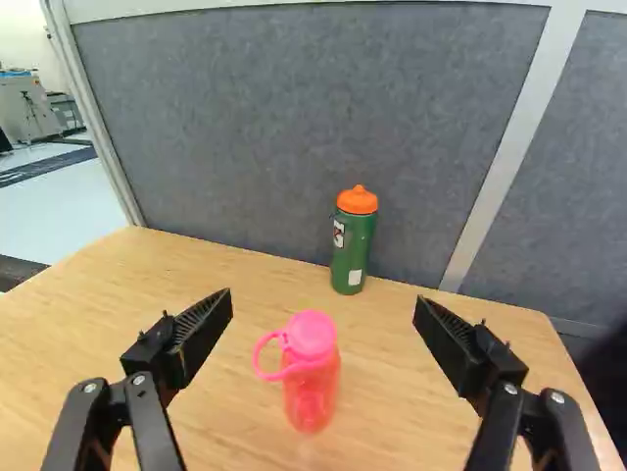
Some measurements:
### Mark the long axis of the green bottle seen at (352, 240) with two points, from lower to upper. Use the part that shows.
(345, 294) and (359, 184)

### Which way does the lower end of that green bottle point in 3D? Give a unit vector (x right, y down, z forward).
[-0.02, 0.88, 0.48]

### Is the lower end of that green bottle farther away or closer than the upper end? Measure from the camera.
Farther away

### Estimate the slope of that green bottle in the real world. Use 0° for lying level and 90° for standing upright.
85°

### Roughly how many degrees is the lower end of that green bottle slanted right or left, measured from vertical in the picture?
7° left

